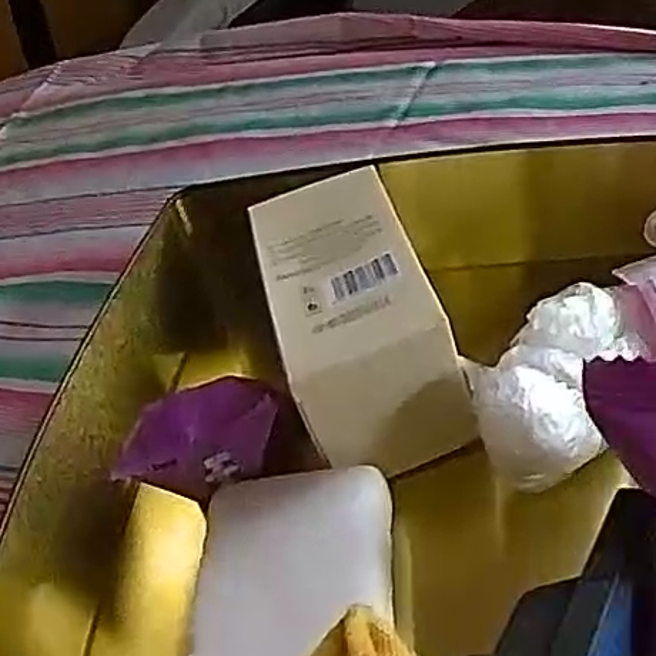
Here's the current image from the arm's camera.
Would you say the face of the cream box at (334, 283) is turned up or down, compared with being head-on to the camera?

up

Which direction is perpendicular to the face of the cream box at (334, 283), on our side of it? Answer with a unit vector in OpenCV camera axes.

(-0.29, -0.72, -0.64)

